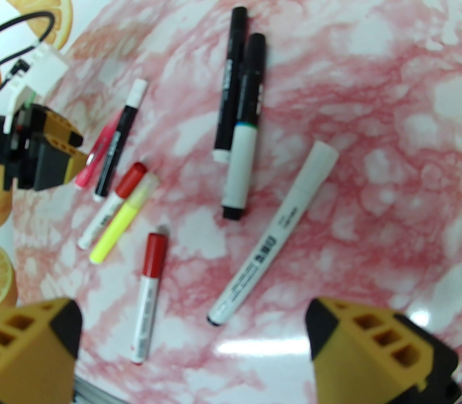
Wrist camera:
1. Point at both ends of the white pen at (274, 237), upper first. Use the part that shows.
(327, 144) and (212, 325)
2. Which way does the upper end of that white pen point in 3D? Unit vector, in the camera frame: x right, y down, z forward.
(0.49, -0.85, -0.18)
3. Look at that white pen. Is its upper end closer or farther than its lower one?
Closer
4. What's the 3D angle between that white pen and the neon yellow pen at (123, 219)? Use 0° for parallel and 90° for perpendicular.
15°
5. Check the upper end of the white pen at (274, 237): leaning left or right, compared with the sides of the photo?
Right
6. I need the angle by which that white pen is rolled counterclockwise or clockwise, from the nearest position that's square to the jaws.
29° clockwise
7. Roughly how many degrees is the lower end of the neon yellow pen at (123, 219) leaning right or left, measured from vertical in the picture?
36° left
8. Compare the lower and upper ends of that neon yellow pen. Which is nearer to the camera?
The upper end
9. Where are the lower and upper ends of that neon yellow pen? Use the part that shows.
(92, 263) and (155, 175)
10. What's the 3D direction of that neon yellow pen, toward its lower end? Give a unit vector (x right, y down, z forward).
(-0.65, 0.70, 0.29)
